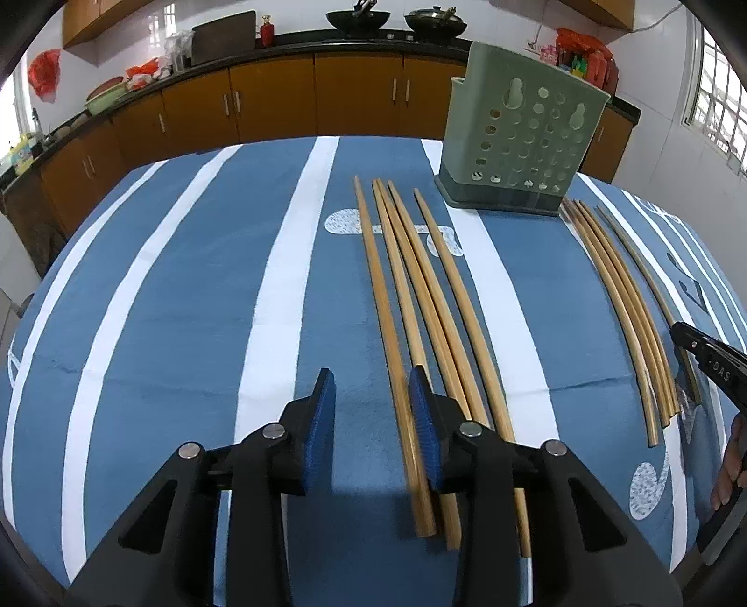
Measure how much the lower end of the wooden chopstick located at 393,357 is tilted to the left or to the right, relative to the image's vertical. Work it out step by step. Ends: lower 426,536; upper 356,176
Result: to the right by 11°
